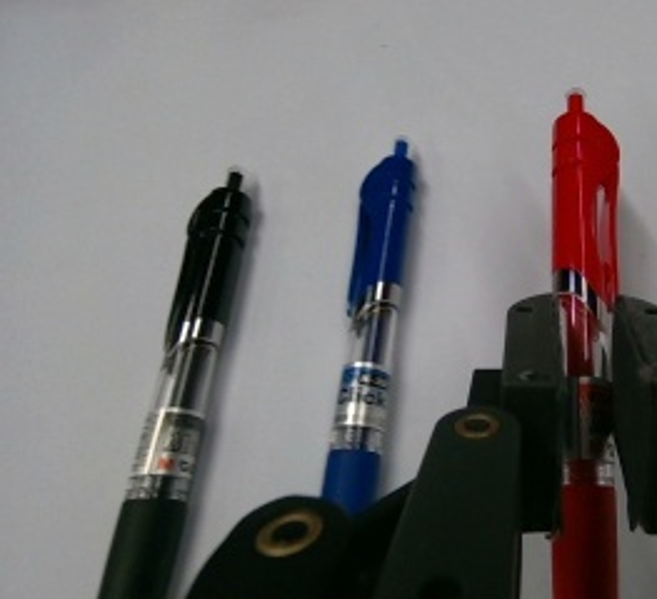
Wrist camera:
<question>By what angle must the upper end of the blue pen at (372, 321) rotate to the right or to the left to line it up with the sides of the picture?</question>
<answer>turn it to the left by 7 degrees</answer>
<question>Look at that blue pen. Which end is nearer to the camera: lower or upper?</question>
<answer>the lower end</answer>
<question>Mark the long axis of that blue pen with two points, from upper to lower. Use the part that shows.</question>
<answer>(394, 139) and (349, 512)</answer>
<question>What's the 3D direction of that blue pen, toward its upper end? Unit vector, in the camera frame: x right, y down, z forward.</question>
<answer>(0.14, -0.87, 0.47)</answer>
